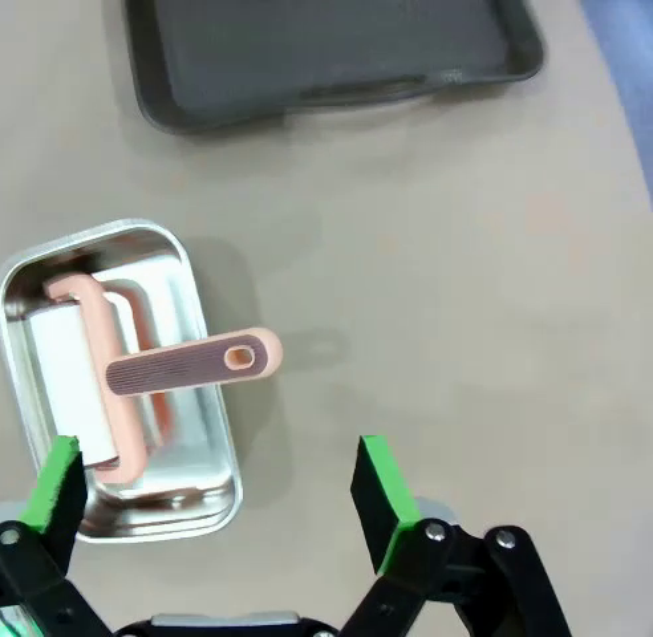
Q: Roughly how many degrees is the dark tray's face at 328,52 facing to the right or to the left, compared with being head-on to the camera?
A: To the right by 3°
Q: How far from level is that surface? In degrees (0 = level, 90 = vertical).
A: 0°
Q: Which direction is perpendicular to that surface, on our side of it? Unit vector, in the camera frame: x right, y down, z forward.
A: x=0.05, y=0.04, z=-1.00
